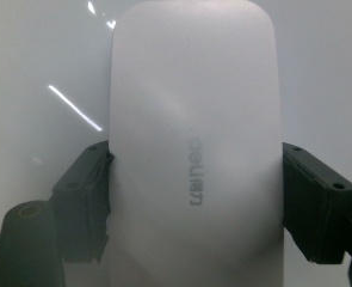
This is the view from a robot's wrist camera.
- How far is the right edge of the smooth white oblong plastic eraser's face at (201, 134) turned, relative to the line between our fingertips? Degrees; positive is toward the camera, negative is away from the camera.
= 2
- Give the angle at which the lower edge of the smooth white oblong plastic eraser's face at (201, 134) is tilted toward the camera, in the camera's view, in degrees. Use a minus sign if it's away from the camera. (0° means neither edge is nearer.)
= 6
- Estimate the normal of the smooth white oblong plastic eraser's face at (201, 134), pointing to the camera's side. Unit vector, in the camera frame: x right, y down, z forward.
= [0.00, -0.07, -1.00]
